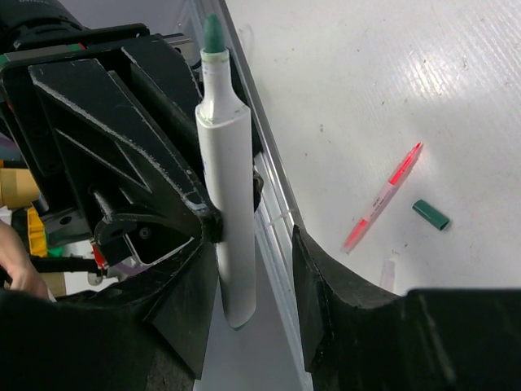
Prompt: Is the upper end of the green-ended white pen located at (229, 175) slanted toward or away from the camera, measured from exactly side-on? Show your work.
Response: Ends: upper (212, 15); lower (246, 327)
Axis, lower to upper (right, down, forward): (-0.03, -0.78, -0.62)
Result: Toward the camera

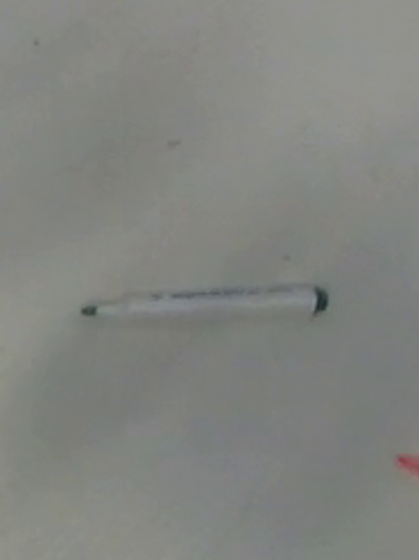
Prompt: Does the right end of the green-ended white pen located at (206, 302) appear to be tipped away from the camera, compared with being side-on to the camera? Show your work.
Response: Ends: right (327, 297); left (82, 307)
Axis, left to right (right, down, forward): (0.98, -0.03, 0.17)
Result: Yes

